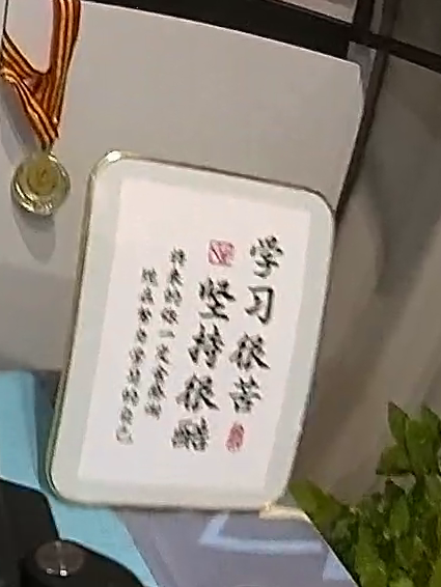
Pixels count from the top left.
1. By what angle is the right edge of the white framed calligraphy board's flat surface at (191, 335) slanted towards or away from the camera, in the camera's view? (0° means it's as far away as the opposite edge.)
away by 21 degrees
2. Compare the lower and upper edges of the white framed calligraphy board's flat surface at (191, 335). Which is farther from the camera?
lower
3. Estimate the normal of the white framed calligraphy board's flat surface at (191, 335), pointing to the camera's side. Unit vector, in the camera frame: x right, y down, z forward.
(0.40, 0.08, -0.92)
